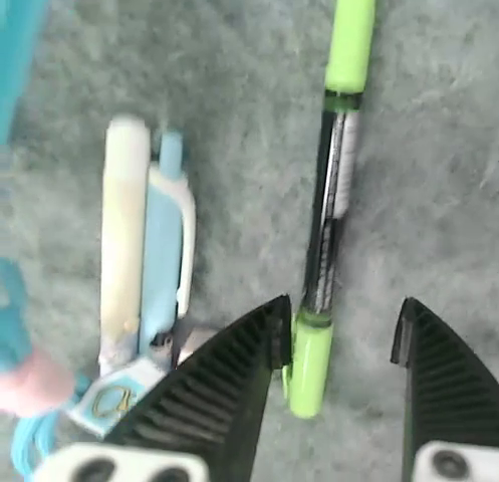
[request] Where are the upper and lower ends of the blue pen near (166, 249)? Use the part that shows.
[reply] (175, 132) and (156, 370)
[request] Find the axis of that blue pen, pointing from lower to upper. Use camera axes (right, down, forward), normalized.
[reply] [0.14, -0.91, -0.40]
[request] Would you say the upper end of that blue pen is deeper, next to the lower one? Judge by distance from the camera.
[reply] No.
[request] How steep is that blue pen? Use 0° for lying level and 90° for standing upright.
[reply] 3 degrees.
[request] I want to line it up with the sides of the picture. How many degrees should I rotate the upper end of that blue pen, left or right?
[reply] Turn it 5 degrees left.
